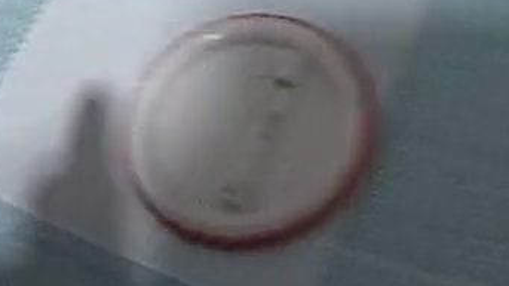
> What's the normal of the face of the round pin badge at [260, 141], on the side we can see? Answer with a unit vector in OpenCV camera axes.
x=-0.27, y=-0.38, z=-0.89
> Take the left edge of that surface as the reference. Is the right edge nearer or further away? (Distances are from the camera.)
Nearer.
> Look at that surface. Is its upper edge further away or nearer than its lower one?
Further away.
